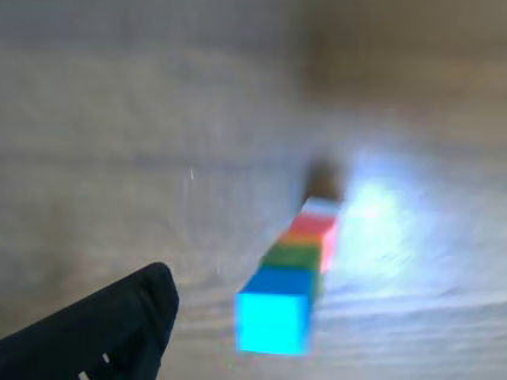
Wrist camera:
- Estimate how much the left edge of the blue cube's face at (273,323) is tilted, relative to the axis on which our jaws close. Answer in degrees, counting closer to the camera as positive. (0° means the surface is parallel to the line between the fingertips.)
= -6
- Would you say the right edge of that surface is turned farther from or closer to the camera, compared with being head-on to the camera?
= closer to the camera
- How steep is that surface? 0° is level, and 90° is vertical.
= 8°
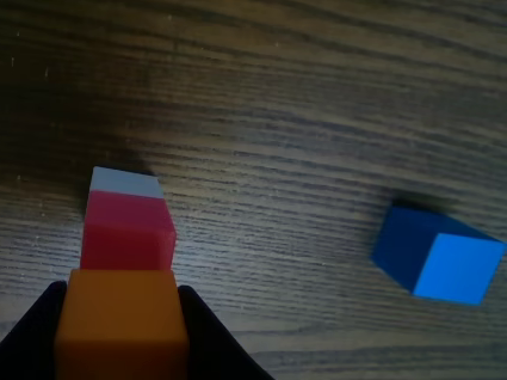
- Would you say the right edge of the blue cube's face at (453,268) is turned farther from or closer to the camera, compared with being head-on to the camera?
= farther from the camera
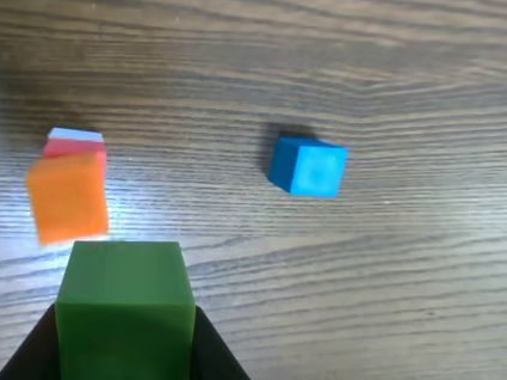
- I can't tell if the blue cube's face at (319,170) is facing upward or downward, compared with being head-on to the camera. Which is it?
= downward
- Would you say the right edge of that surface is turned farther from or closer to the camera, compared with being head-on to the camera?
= farther from the camera
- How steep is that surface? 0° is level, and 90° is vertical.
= 2°
